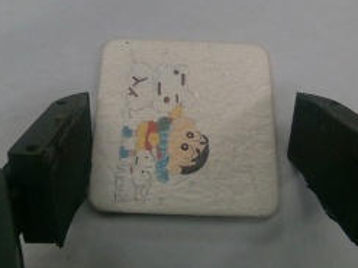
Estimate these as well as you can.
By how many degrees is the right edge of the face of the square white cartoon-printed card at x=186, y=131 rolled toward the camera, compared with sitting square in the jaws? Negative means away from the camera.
0
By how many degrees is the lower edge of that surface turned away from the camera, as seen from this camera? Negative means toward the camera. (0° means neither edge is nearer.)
-13
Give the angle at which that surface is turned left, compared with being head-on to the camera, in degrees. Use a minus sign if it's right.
-4
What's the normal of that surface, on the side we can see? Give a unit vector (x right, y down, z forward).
x=0.05, y=-0.22, z=-0.97
